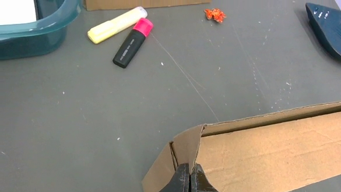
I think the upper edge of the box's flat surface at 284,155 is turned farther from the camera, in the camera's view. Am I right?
Yes
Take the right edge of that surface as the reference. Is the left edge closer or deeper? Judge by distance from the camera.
Closer
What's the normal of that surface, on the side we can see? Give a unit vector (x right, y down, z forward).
x=0.22, y=-0.47, z=-0.86
